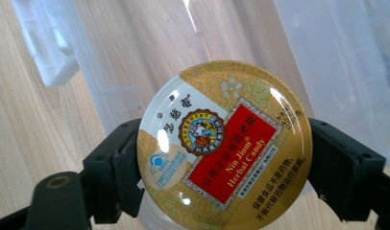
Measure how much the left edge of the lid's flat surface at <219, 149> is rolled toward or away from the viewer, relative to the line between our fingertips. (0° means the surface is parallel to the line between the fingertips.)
3° away.
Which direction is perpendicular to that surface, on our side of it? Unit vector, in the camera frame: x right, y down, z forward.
(-0.09, 0.03, -1.00)
